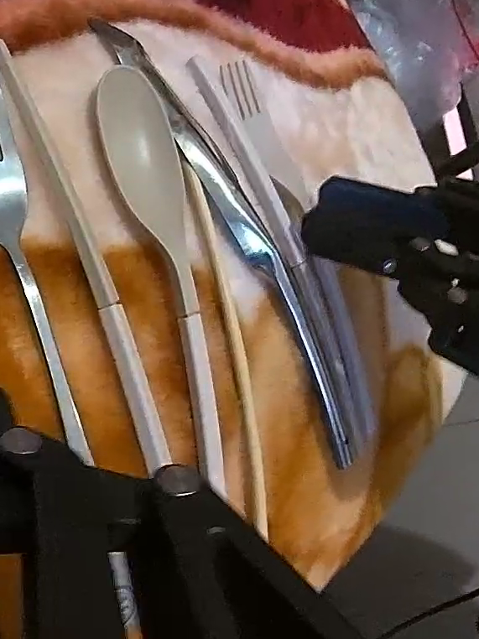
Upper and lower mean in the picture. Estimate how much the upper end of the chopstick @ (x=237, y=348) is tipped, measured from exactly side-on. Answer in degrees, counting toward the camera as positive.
5
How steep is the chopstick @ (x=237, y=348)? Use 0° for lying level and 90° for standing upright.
2 degrees.
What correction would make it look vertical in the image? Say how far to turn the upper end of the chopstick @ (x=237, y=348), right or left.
Turn it right by 11 degrees.
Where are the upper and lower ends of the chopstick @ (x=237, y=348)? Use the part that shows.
(x=183, y=160) and (x=260, y=541)
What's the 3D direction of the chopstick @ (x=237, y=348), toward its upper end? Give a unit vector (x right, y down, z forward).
(-0.27, -0.96, -0.03)
